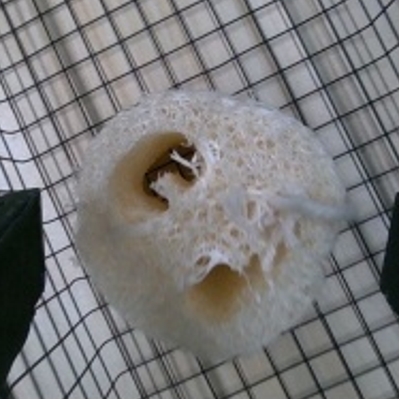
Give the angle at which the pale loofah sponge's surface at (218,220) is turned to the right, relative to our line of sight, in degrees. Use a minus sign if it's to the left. -11
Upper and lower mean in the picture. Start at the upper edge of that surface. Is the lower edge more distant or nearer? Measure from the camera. More distant
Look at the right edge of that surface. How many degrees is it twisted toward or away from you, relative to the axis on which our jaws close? Toward me by 18 degrees
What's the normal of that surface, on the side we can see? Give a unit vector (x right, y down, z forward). (-0.23, 0.12, -0.97)
